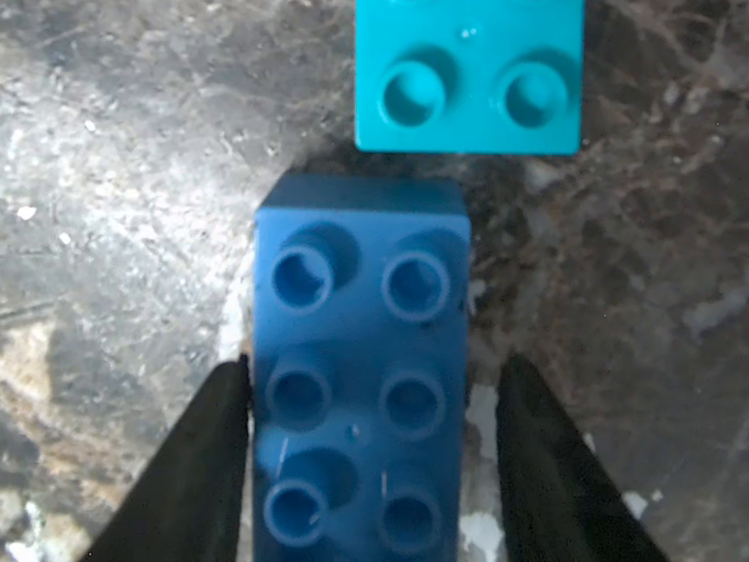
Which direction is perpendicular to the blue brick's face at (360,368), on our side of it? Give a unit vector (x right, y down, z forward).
x=-0.01, y=0.35, z=-0.94
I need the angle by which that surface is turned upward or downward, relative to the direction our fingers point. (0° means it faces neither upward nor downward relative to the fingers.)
26° upward
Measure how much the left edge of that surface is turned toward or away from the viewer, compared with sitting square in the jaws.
1° away from the viewer
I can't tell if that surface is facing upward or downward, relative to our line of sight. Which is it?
downward
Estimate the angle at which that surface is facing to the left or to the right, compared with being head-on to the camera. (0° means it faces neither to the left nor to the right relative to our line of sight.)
2° to the left
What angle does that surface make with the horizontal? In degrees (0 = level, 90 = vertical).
4°
